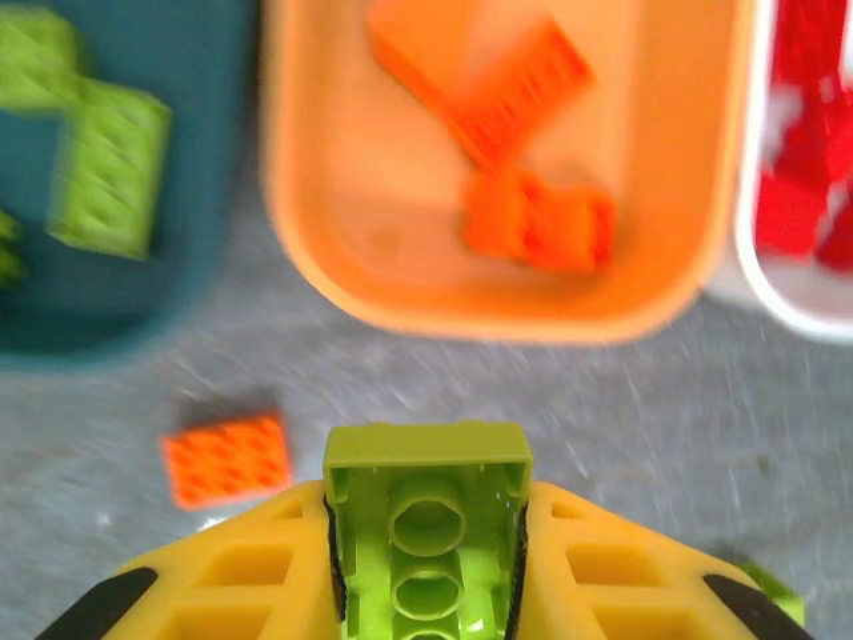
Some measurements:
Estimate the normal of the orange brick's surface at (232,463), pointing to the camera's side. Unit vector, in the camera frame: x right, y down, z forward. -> x=0.15, y=0.07, z=-0.99
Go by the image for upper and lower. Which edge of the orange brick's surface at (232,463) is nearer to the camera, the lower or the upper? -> The upper edge.
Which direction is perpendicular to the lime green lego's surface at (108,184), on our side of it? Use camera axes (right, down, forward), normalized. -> x=0.12, y=0.10, z=-0.99
